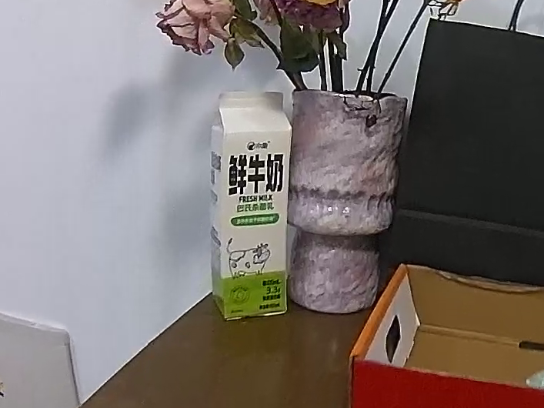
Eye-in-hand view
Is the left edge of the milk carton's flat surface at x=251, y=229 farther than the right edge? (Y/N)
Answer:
N
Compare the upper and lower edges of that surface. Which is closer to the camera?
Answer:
Upper.
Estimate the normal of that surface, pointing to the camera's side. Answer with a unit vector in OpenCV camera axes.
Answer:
x=0.27, y=0.20, z=-0.94
